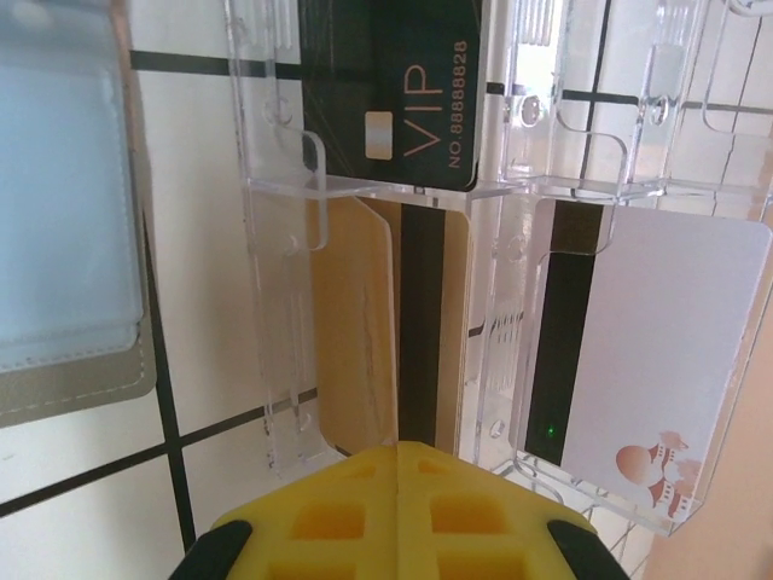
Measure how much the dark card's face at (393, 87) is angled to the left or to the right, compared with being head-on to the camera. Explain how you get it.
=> Normal (right, down, forward): x=-0.66, y=0.26, z=-0.71
Result: To the left by 40 deg.
